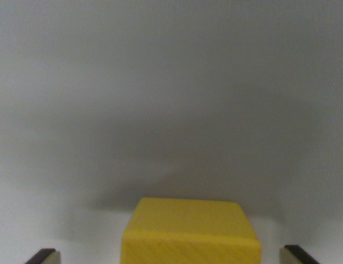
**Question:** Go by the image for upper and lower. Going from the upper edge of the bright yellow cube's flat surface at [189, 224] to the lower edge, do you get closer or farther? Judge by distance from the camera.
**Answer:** closer

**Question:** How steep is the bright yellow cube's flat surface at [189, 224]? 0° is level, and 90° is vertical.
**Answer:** 90°

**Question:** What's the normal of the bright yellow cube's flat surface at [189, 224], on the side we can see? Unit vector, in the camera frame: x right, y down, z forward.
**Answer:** x=0.05, y=-0.99, z=-0.10

